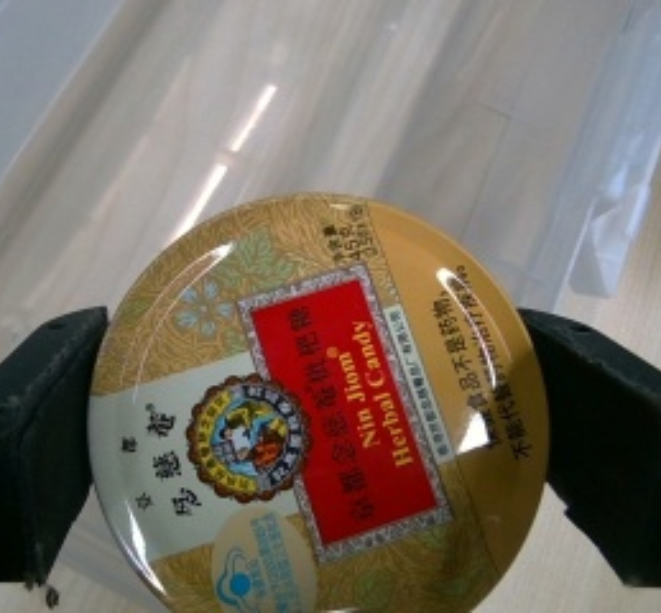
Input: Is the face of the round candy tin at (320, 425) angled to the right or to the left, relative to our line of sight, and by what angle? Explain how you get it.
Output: Normal (right, down, forward): (0.15, -0.11, -0.98)
Result: right by 8 deg
